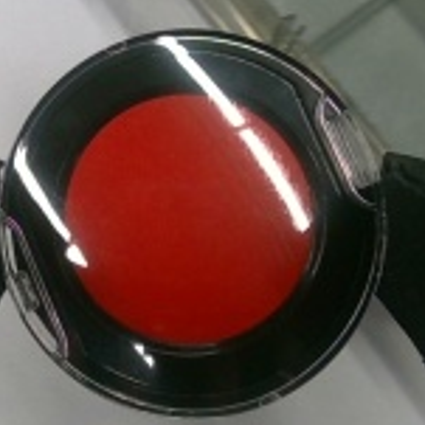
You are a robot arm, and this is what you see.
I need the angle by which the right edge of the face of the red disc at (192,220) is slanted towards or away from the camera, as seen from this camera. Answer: away from the camera by 4 degrees
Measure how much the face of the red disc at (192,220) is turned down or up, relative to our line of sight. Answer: down by 3 degrees
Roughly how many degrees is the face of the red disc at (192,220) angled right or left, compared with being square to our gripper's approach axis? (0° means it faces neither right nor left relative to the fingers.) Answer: left by 1 degree
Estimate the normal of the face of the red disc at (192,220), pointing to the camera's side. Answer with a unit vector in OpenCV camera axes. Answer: [0.10, 0.04, -0.99]
